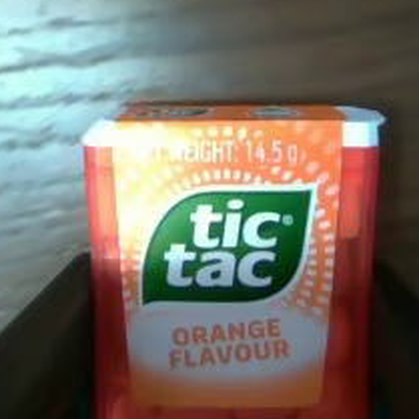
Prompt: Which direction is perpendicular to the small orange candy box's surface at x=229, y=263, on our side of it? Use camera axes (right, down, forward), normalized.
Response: [0.01, 0.30, -0.95]

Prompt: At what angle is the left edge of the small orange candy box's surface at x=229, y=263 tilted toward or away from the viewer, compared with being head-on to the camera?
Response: 2 deg toward

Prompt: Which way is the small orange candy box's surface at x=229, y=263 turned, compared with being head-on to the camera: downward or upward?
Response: down

